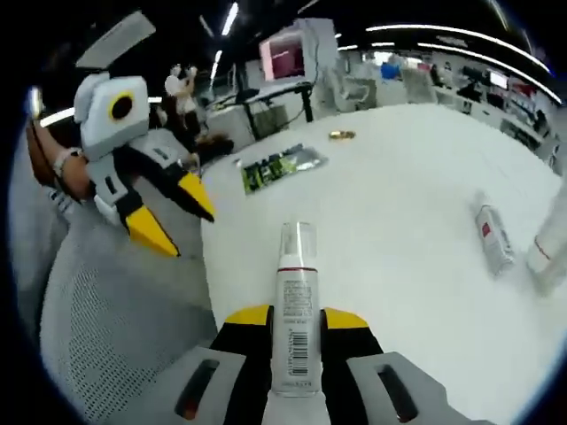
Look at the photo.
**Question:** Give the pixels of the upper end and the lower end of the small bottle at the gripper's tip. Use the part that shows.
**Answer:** <299, 222> and <293, 396>

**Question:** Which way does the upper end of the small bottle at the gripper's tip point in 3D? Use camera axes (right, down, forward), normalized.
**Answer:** x=0.08, y=-0.71, z=0.70

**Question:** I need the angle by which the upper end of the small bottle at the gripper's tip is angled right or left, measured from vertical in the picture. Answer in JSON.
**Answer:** {"direction": "right", "degrees": 2}

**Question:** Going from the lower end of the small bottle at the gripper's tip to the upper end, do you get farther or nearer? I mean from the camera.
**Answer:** farther

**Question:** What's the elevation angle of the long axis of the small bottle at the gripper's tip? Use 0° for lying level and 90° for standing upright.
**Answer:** 2 deg

